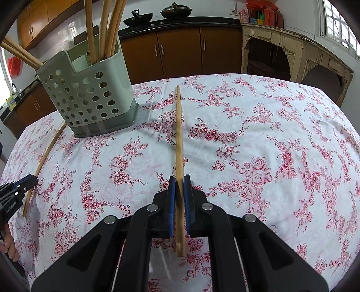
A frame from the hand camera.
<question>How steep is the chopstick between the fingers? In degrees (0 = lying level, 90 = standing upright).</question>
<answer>0 degrees</answer>
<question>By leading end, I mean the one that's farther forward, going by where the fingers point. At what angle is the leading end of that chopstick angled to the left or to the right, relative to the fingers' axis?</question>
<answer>to the left by 1 degree</answer>
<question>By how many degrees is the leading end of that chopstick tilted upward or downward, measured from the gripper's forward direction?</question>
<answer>upward by 35 degrees</answer>
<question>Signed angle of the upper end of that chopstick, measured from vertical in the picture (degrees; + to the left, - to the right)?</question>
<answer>1</answer>
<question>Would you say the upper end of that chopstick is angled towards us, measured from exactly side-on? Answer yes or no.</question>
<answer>no</answer>
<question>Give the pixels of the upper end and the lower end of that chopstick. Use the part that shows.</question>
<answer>x=178, y=85 and x=180, y=256</answer>
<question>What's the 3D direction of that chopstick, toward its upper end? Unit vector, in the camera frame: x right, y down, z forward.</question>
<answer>[-0.01, -0.77, 0.64]</answer>
